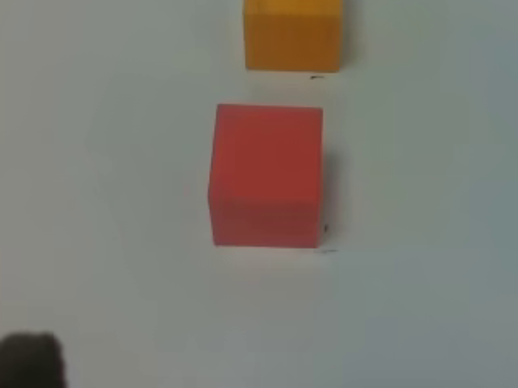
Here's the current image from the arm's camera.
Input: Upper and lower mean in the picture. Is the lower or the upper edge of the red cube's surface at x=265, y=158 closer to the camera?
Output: The lower edge
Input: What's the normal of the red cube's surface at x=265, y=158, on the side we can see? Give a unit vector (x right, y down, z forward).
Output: (0.01, -0.49, -0.87)
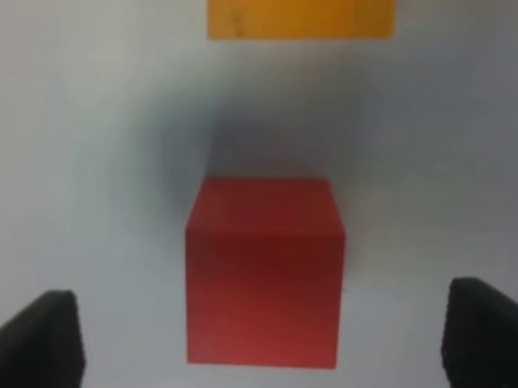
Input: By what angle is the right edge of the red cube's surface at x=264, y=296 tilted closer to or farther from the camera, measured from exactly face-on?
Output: 2 degrees farther from the camera
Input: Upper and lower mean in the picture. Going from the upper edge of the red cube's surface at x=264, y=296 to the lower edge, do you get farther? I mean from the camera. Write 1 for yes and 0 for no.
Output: 1
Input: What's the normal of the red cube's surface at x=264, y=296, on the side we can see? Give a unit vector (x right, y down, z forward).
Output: (0.02, 0.36, -0.93)
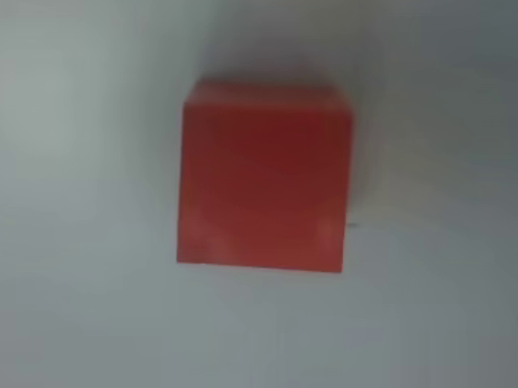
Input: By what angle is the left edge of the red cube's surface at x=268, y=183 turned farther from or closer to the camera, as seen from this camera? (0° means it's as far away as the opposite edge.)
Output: 3 degrees closer to the camera
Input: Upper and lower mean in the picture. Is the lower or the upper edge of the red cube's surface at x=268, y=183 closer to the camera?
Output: The upper edge
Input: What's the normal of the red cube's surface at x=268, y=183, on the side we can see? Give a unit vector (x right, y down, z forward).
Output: (0.04, 0.28, -0.96)
